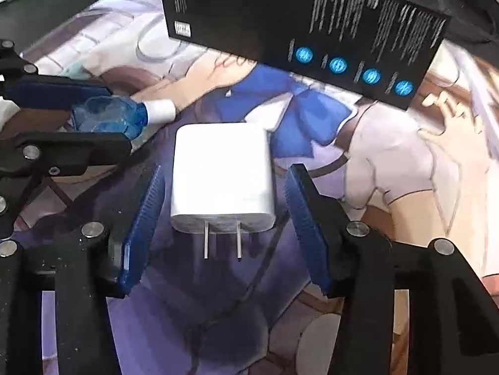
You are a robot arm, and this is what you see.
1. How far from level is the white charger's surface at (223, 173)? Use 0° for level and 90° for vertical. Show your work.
Normal (right, down, forward): x=0.02, y=-0.44, z=-0.90
Up: x=0.03, y=-0.42, z=-0.91
Result: 2 deg
